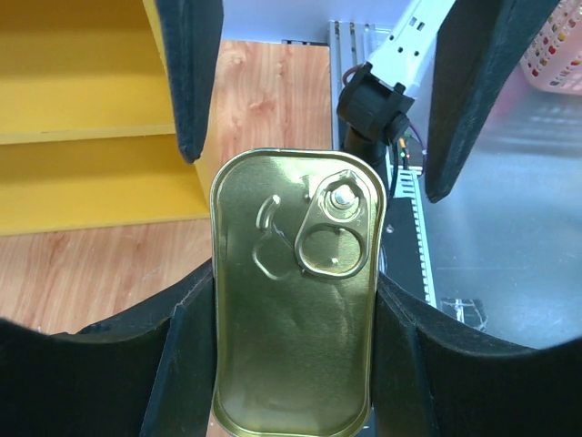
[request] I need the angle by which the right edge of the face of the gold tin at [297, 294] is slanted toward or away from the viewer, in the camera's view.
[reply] Toward by 1°.
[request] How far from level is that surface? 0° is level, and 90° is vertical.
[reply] 33°.
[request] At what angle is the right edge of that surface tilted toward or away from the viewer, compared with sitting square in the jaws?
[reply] Toward by 1°.
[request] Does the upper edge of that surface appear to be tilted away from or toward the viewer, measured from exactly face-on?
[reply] Toward.
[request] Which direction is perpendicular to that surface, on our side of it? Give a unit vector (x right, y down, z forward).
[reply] x=-0.04, y=0.10, z=-0.99
